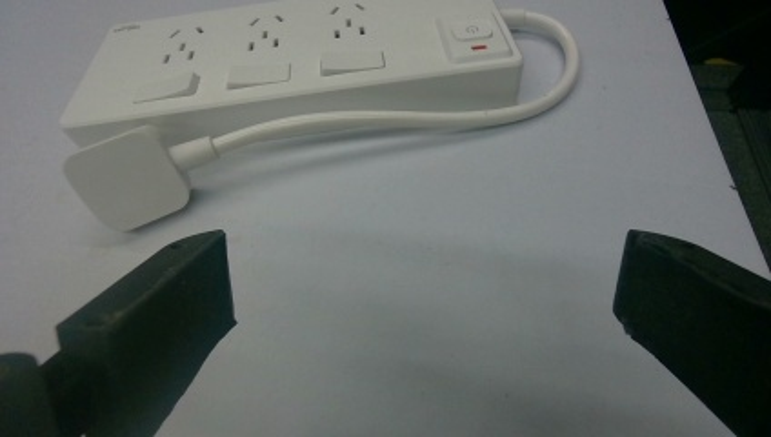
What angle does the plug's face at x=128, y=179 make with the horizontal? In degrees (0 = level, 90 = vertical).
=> 65 degrees.
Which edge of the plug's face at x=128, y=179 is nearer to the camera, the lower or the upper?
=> Upper.
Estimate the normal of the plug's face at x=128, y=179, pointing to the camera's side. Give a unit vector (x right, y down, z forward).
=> [0.36, 0.41, -0.84]
